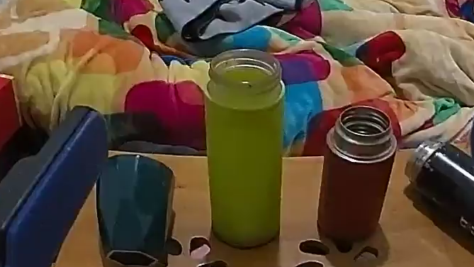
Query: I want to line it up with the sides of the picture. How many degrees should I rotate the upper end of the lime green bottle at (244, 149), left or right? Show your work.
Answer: Ends: upper (247, 50); lower (242, 247)
Result: turn it left by 1°
